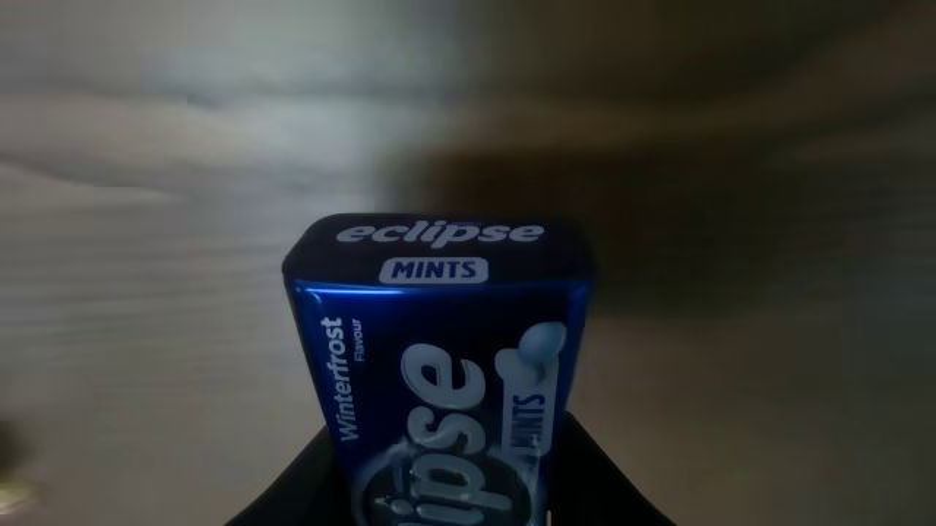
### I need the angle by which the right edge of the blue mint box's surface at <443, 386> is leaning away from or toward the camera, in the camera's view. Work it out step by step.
Normal (right, down, forward): [0.00, 0.44, -0.90]
Result: Toward by 3°

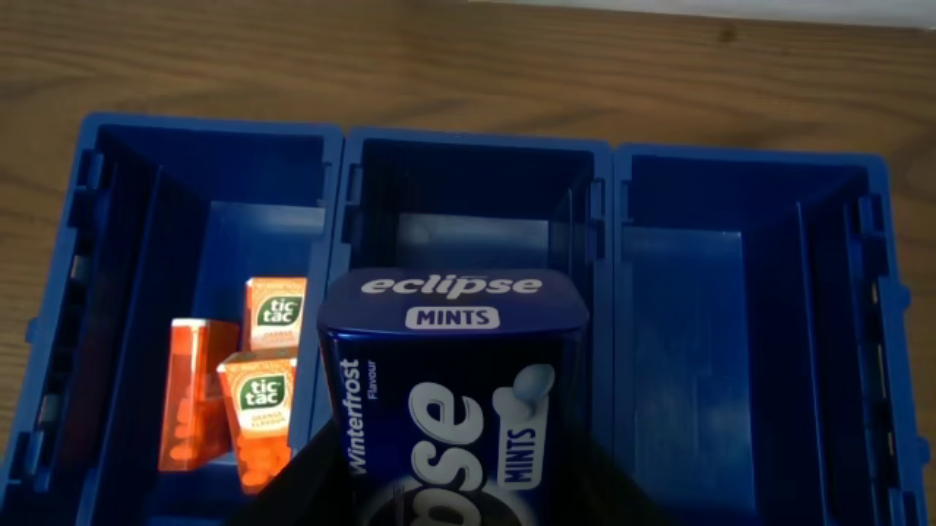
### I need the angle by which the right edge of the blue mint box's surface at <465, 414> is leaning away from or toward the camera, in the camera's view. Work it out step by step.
Normal (right, down, forward): [0.03, 0.31, -0.95]
Result: Away by 2°

